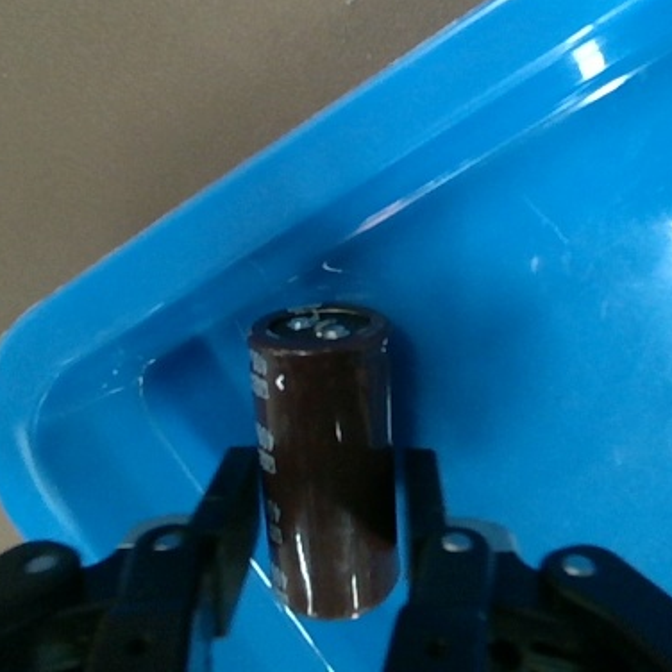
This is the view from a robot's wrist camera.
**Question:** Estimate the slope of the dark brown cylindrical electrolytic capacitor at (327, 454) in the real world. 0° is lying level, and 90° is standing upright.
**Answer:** 1°

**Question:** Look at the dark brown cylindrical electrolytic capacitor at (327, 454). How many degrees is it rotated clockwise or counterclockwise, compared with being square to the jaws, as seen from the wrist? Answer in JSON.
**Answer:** {"direction": "counterclockwise", "degrees": 3}

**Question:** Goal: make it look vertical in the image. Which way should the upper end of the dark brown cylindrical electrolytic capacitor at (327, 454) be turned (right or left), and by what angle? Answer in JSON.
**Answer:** {"turn": "right", "degrees": 5}

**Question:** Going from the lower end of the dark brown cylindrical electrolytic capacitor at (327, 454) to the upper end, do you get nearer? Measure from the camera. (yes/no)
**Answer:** yes

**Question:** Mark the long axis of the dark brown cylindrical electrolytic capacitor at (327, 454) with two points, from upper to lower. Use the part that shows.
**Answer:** (314, 305) and (341, 620)

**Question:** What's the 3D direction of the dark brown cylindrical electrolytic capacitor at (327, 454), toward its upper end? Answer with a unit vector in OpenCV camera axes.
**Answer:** x=-0.08, y=-0.95, z=-0.30

